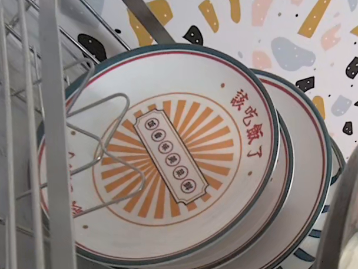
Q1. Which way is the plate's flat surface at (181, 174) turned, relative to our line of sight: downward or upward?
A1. Upward

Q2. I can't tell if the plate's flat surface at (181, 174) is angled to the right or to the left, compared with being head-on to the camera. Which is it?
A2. To the left

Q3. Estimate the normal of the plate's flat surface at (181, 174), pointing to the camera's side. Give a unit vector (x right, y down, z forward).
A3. [-0.25, -0.67, -0.70]

